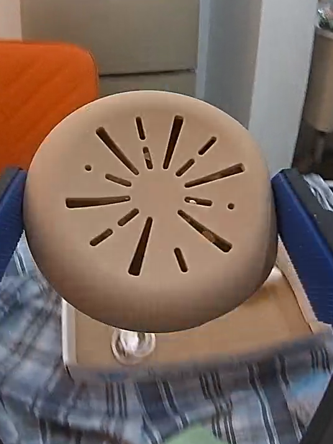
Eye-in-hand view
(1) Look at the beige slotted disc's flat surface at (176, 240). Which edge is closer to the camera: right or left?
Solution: left
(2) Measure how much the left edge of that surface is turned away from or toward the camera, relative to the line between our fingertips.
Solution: toward by 4°
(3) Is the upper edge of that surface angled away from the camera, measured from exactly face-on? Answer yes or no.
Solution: yes
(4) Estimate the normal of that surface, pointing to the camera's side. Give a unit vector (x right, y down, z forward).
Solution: [0.12, -0.32, -0.94]
